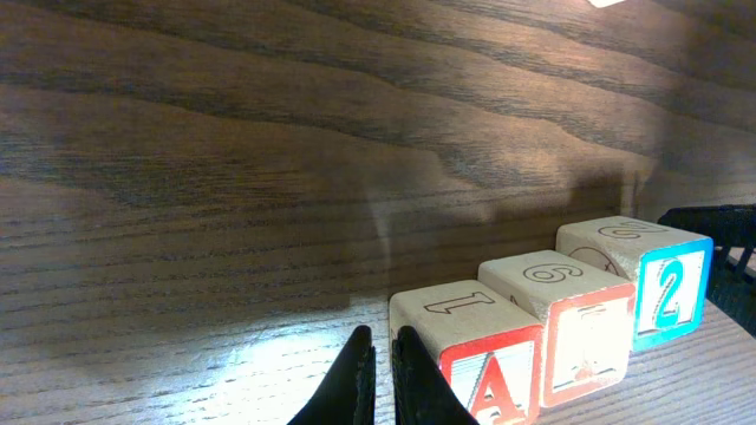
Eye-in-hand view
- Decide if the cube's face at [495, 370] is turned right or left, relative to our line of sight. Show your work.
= Normal (right, down, forward): x=0.30, y=0.18, z=-0.94
Result: Right
